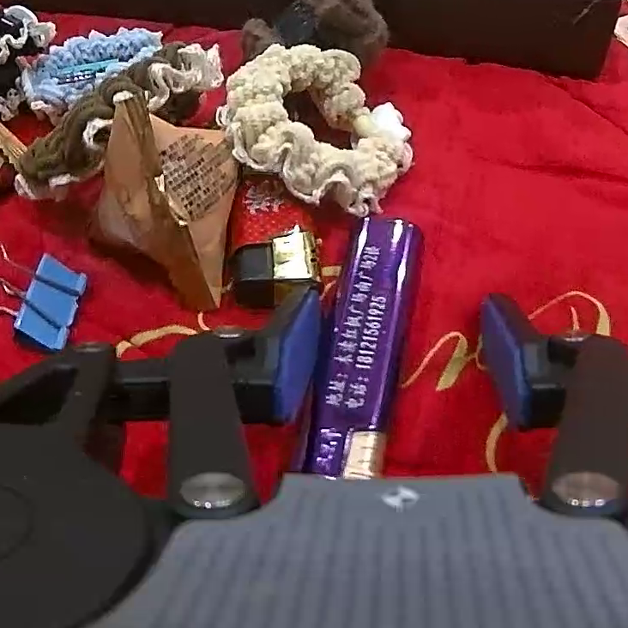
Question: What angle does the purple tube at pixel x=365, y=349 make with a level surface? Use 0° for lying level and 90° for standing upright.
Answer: 1 deg

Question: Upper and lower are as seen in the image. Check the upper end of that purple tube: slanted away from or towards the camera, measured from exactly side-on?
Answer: away

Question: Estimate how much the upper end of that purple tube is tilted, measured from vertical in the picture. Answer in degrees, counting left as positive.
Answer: -11

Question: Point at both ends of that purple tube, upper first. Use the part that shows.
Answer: x=391, y=216 and x=340, y=480

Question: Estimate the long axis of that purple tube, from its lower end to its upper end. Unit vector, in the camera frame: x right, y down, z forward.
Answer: x=0.22, y=-0.81, z=0.54

